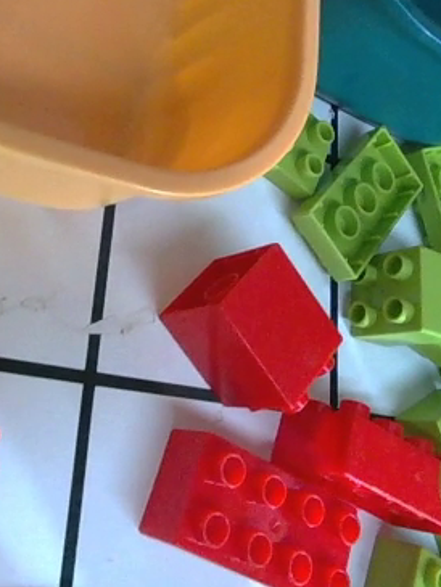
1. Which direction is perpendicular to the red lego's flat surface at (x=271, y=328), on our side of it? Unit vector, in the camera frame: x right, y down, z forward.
[0.59, -0.15, -0.80]
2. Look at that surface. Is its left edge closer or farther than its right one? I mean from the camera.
closer
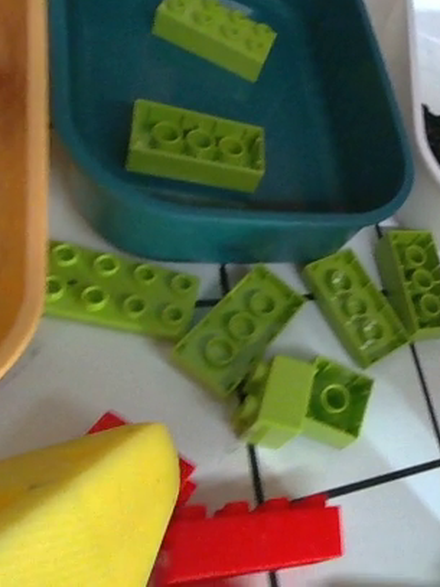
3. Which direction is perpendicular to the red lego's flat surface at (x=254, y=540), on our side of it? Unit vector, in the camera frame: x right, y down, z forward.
[0.22, -0.43, -0.88]
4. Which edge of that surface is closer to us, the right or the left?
the left edge
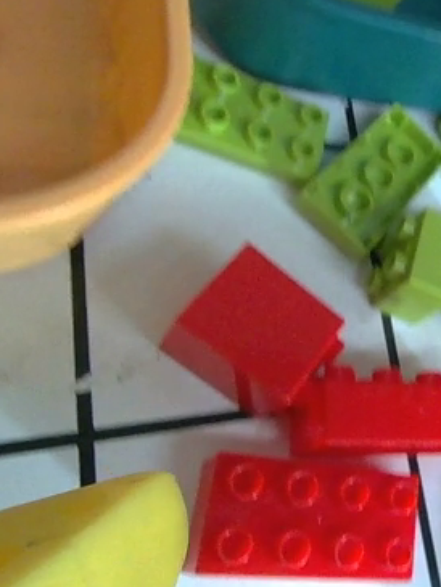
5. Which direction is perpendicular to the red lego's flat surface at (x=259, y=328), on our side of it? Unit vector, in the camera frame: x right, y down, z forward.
[0.19, -0.30, -0.93]
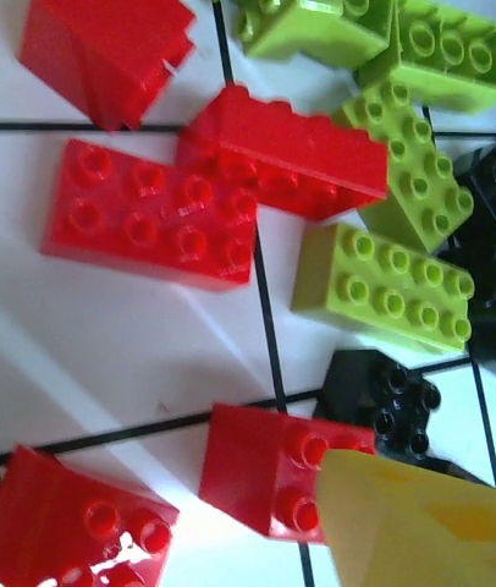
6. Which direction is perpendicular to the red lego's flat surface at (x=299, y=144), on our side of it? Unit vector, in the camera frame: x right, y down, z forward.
[0.54, -0.08, -0.84]
